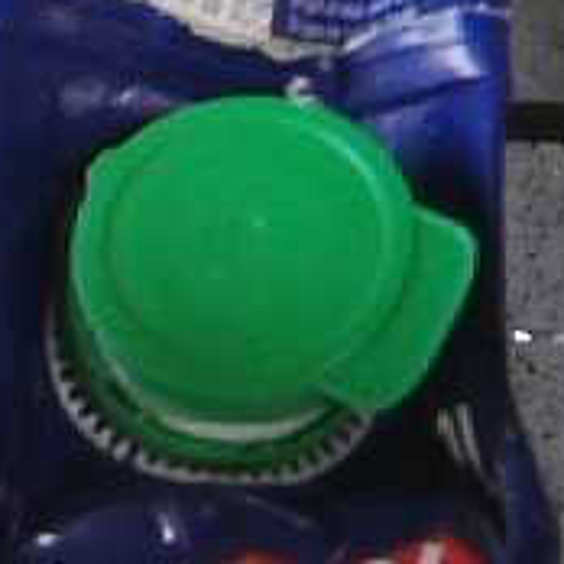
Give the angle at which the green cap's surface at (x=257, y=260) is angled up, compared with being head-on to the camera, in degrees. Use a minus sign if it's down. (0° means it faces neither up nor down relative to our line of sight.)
29
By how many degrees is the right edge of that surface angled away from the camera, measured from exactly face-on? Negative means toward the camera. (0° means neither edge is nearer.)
-7
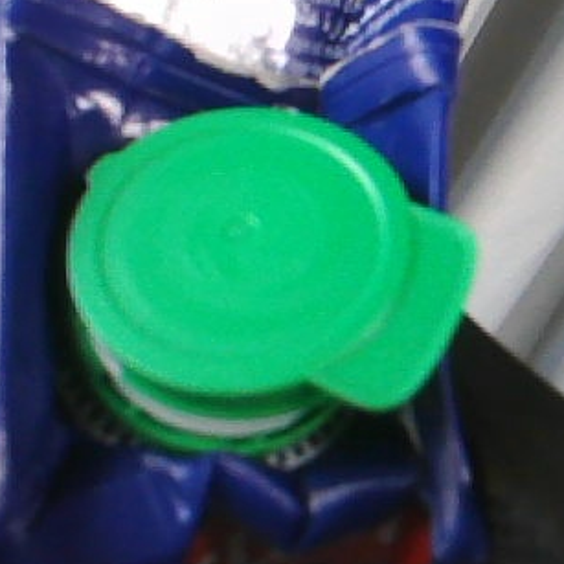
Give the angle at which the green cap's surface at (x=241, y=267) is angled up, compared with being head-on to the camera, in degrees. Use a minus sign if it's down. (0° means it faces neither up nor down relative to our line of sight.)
23
